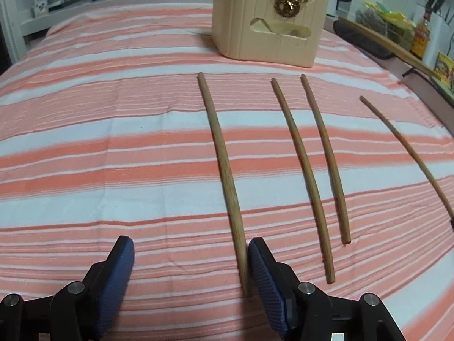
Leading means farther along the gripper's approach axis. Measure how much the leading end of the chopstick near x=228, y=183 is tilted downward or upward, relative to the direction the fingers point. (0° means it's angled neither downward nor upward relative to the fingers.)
Up by 34 degrees.
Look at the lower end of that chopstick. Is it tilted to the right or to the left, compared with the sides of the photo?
Right.
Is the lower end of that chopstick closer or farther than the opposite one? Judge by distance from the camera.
Closer.
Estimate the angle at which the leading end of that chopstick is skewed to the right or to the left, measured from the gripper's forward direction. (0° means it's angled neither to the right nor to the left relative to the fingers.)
Left by 4 degrees.
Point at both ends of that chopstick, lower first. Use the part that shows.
x=248, y=296 and x=201, y=72
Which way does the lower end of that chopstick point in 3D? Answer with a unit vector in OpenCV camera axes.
x=0.16, y=0.73, z=-0.66
